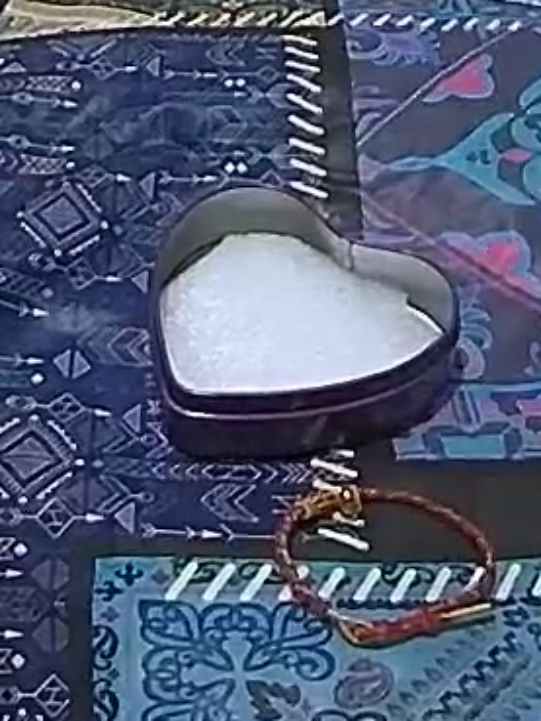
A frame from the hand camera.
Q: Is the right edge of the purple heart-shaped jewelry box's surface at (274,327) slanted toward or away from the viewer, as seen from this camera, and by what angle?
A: Away from the viewer by 2 degrees
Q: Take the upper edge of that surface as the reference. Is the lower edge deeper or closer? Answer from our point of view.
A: Closer
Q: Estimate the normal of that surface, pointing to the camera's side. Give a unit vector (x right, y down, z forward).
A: [0.02, -0.63, -0.78]
